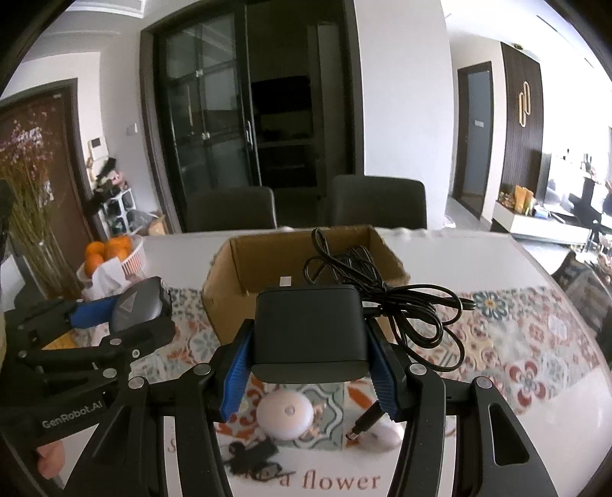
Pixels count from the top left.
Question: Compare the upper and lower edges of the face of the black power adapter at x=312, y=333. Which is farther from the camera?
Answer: Upper.

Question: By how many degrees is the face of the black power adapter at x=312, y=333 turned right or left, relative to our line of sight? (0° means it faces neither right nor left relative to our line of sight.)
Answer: Left by 5 deg.

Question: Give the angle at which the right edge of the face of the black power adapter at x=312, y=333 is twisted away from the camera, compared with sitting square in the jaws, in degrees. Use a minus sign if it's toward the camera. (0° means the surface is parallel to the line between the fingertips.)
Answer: -5

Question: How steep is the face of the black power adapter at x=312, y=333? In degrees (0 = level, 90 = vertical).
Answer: 12 deg.

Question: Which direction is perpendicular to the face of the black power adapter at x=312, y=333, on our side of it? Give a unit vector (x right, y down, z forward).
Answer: x=-0.09, y=-0.74, z=-0.67

